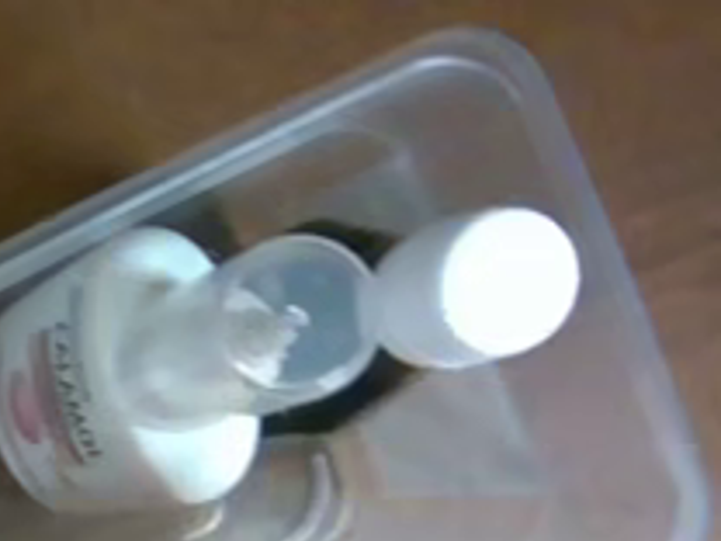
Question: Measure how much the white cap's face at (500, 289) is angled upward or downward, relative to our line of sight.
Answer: 8° up

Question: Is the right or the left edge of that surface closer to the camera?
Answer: Left

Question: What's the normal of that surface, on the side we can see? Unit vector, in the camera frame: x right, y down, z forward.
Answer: x=0.53, y=-0.14, z=-0.83

